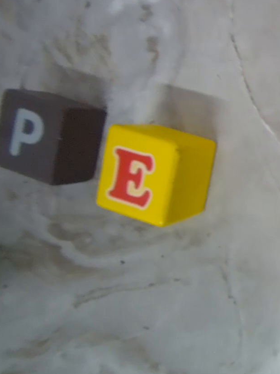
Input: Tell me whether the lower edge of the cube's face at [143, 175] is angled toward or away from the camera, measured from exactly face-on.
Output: away
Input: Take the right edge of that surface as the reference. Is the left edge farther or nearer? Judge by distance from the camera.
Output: farther
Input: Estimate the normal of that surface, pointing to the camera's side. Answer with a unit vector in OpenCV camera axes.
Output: [-0.73, 0.13, -0.67]
